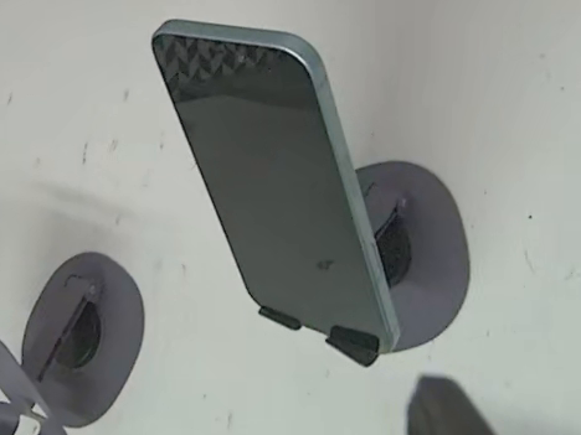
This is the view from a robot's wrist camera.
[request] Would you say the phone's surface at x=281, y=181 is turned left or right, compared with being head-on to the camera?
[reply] Left.
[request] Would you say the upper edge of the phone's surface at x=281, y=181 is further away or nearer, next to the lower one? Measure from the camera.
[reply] Nearer.
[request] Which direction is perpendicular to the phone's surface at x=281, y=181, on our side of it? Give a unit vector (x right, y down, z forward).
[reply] (-0.47, 0.72, -0.52)
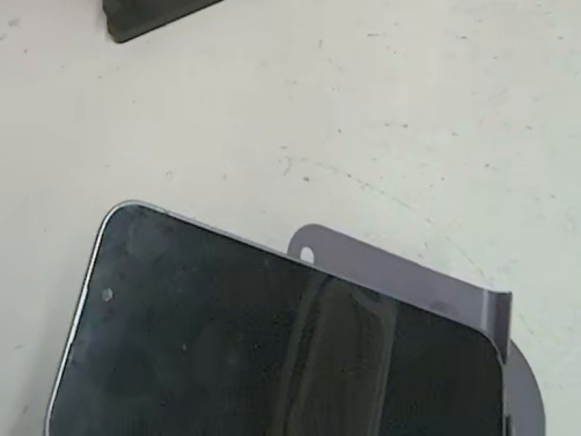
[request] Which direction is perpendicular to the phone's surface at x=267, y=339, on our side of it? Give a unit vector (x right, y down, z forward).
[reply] (0.34, -0.12, -0.93)
